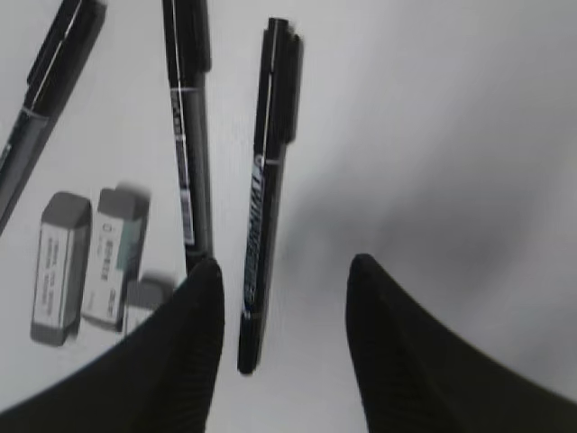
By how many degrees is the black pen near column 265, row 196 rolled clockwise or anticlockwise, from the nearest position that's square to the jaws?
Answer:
6 degrees clockwise
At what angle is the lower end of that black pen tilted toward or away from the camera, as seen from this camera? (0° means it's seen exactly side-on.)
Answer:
16 degrees away from the camera
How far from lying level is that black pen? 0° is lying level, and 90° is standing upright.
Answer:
1 degree
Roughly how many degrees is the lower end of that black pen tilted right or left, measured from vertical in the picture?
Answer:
6 degrees left
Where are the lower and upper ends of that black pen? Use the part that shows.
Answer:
column 247, row 374 and column 283, row 19
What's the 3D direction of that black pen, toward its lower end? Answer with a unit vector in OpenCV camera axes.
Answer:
x=-0.11, y=0.95, z=0.28
